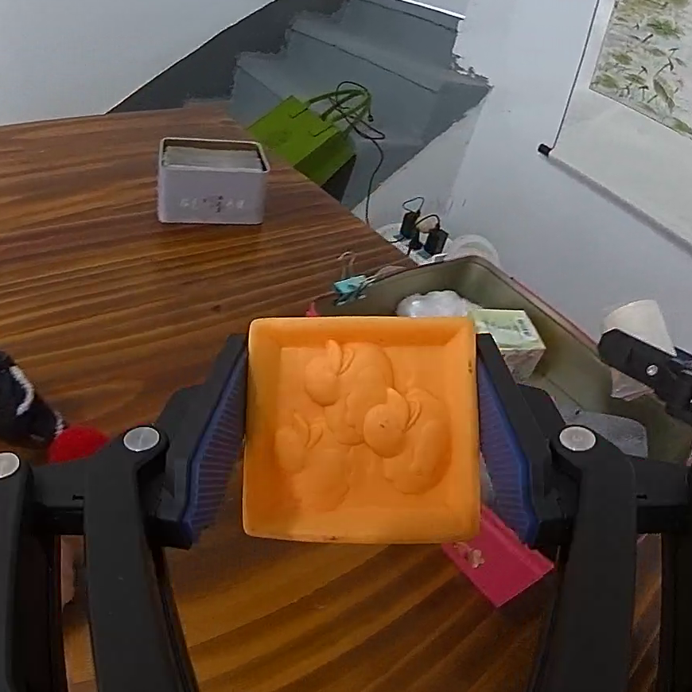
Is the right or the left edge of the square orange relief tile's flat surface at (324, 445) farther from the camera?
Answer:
left
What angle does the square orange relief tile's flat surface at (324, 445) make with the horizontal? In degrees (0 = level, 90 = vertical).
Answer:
49°
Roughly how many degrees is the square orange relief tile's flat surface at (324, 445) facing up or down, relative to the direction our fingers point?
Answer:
31° up
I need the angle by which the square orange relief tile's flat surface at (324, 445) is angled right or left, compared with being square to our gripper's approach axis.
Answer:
8° left
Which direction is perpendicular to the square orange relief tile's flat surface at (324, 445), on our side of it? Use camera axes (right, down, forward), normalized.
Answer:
[-0.13, -0.01, -0.99]
